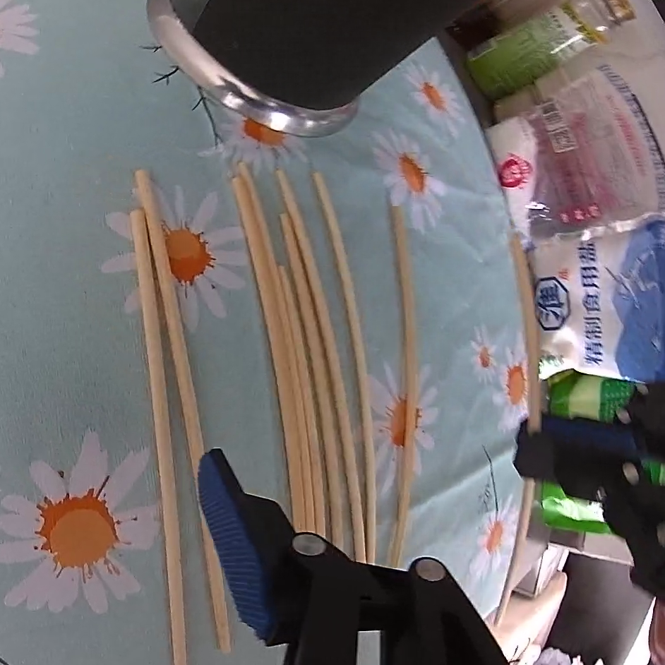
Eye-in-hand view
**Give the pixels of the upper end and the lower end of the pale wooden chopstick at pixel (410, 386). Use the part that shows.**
(394, 204) and (392, 567)

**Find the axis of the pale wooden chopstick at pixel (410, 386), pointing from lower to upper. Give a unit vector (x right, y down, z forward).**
(-0.04, -0.99, 0.10)

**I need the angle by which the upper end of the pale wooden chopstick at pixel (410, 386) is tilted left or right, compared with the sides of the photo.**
0°

